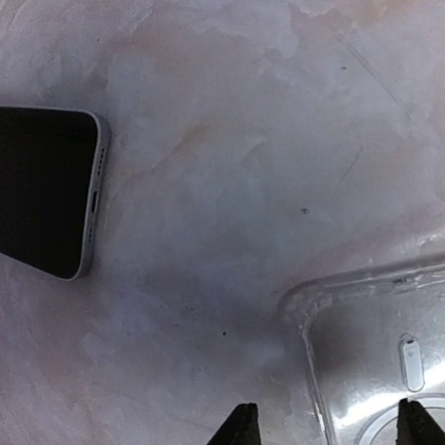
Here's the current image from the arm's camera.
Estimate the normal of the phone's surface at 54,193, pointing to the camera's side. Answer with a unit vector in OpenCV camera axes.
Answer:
x=-0.33, y=0.07, z=-0.94
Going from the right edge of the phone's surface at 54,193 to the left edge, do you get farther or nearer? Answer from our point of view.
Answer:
farther
